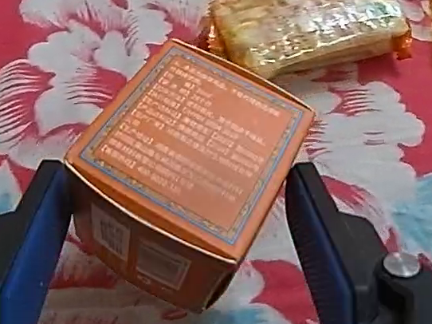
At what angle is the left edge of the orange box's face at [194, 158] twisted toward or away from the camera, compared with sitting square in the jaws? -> toward by 5 degrees
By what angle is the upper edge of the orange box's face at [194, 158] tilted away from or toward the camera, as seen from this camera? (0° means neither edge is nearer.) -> away by 29 degrees
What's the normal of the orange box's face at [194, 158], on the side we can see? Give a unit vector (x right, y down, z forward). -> [0.16, -0.48, -0.86]
